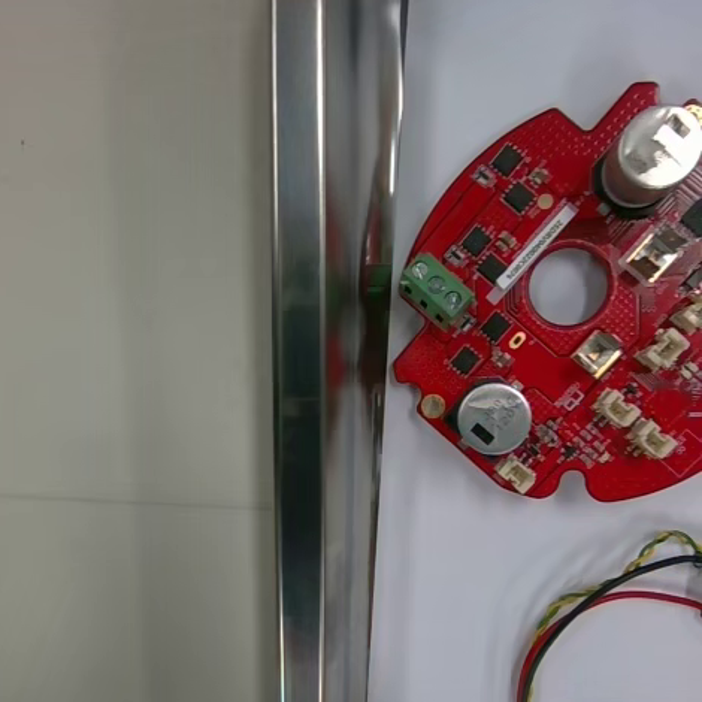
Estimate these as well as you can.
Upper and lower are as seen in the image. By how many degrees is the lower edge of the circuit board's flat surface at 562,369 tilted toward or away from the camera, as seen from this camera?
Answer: 1° toward
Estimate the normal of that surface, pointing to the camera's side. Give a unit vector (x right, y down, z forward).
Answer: x=-0.17, y=-0.05, z=-0.98
